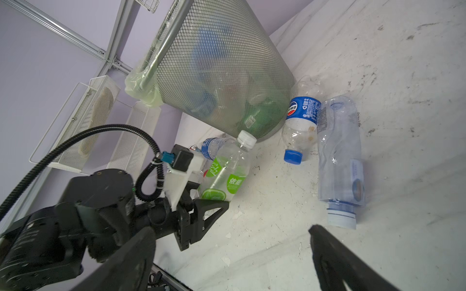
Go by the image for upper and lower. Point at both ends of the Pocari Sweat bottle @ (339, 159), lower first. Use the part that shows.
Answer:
(341, 227) and (337, 96)
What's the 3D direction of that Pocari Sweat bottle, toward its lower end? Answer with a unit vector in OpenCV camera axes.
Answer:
x=-0.19, y=0.92, z=-0.33
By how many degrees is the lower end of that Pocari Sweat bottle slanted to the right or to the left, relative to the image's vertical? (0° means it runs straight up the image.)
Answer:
2 degrees to the right
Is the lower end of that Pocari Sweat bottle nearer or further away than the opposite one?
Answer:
Nearer
